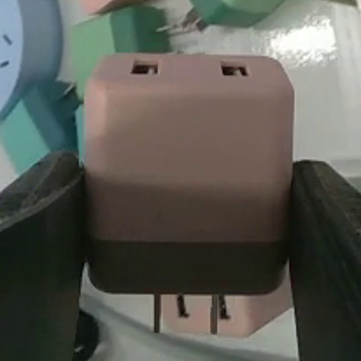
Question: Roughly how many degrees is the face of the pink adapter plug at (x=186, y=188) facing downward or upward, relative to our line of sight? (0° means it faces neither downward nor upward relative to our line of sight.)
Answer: 20 degrees down

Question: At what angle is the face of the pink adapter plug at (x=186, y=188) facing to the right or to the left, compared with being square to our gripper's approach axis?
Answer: 2 degrees left

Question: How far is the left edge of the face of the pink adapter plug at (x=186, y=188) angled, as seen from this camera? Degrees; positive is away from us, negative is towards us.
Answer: 3

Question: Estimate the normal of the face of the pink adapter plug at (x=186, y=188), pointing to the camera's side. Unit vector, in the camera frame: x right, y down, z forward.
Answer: [-0.06, 0.33, -0.94]

